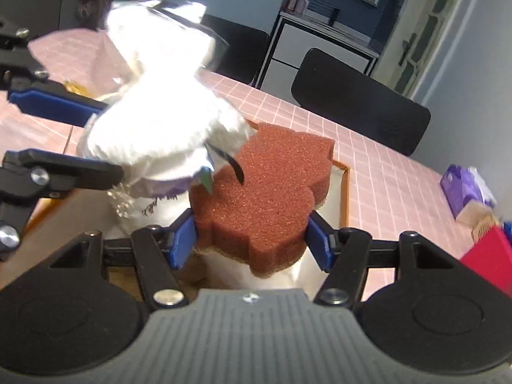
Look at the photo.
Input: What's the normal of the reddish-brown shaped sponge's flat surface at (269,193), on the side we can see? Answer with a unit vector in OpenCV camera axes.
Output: [0.03, -0.71, -0.70]
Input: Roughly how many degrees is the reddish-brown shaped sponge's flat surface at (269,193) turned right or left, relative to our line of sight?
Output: 5 degrees right
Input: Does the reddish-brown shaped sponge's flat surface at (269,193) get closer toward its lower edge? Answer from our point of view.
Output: yes
